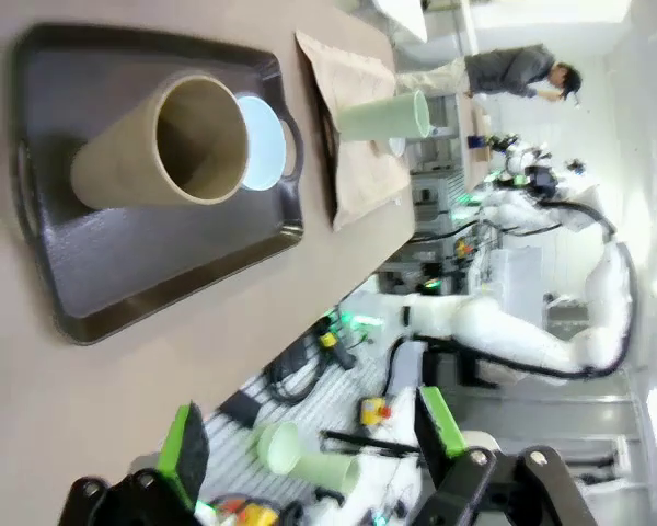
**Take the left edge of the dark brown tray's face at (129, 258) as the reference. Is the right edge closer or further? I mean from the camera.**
Further.

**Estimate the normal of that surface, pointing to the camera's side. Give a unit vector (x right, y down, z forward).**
(0.87, 0.00, -0.50)

